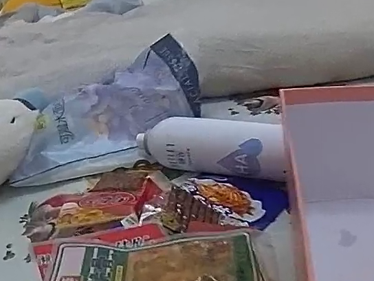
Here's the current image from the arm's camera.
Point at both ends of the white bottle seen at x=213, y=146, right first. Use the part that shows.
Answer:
x=288, y=155 and x=137, y=140
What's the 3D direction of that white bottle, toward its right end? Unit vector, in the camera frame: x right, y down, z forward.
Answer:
(0.89, 0.07, -0.46)
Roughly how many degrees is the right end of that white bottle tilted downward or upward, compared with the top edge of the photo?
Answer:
downward by 6°
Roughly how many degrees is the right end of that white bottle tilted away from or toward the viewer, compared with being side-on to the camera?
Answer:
toward the viewer by 25°
